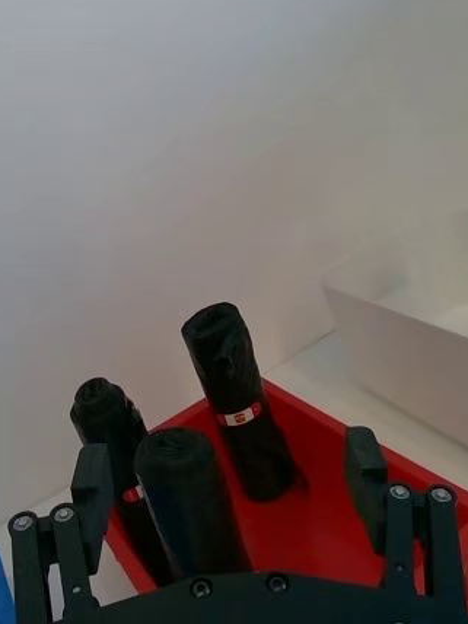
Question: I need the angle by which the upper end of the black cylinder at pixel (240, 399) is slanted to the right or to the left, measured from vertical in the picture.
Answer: 20 degrees to the left

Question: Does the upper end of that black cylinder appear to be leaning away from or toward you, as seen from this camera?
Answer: toward me

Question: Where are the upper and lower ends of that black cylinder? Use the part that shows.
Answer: (206, 308) and (276, 497)

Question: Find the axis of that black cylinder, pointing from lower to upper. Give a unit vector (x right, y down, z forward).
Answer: [-0.29, -0.84, -0.45]

